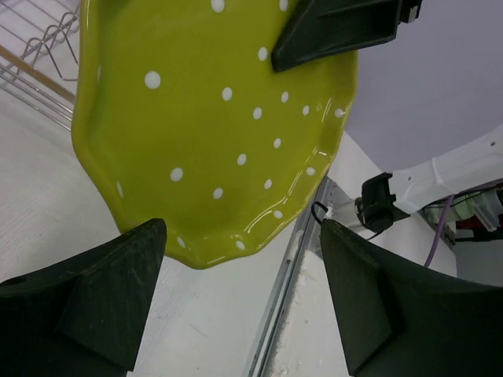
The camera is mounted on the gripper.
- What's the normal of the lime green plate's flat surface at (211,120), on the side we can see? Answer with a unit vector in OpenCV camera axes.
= x=0.66, y=0.35, z=-0.66
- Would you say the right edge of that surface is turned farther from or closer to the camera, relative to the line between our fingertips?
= Farther.
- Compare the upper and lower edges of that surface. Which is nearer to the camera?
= Upper.
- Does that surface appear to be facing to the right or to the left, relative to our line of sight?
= Right.
